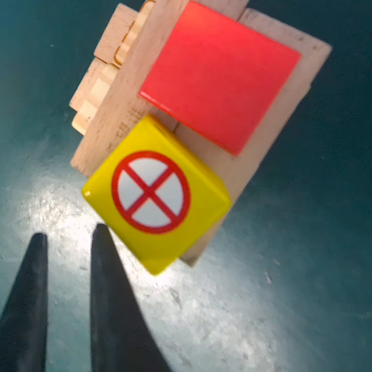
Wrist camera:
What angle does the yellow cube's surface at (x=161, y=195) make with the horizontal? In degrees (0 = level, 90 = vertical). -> 1°
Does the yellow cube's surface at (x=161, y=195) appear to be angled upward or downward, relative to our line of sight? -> Down
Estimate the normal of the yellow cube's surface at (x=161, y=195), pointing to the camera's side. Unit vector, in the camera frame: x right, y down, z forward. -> (0.00, 0.26, -0.96)
